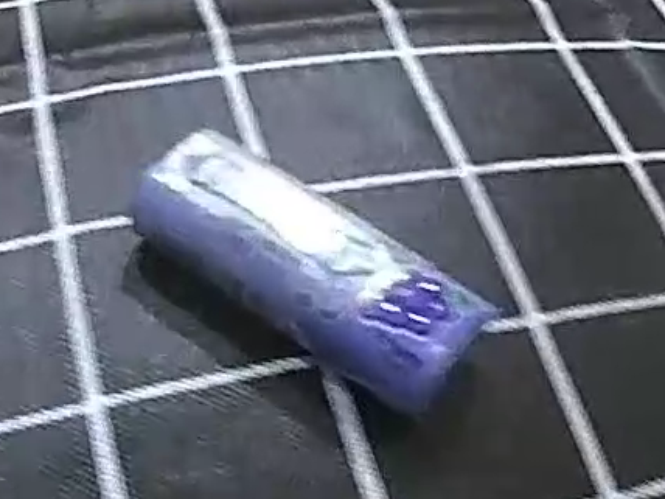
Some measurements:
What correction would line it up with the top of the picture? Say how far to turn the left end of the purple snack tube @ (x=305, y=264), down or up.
turn it 35 deg down
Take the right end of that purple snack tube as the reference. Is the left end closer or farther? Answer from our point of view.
farther
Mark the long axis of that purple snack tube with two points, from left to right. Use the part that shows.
(x=153, y=160) and (x=456, y=372)
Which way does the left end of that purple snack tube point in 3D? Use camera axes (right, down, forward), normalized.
[-0.78, -0.55, 0.29]
